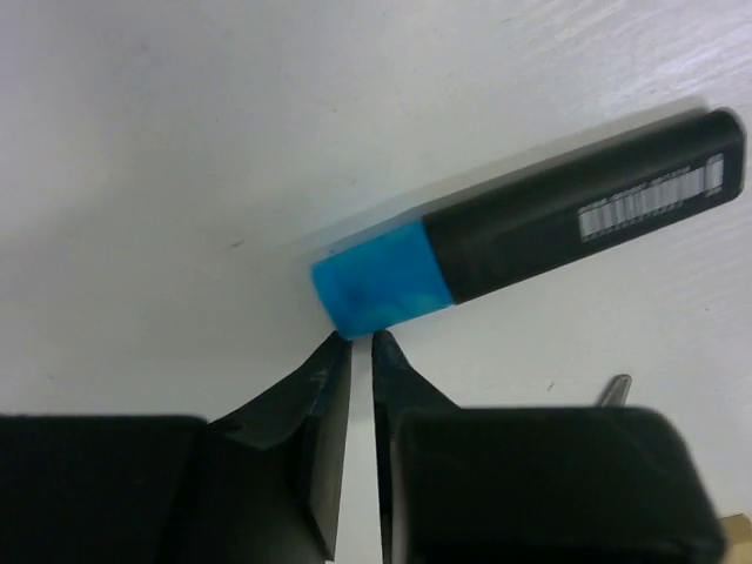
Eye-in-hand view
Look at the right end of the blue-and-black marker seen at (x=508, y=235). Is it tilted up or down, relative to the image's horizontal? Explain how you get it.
Ends: right (x=748, y=144); left (x=323, y=306)
Result: up
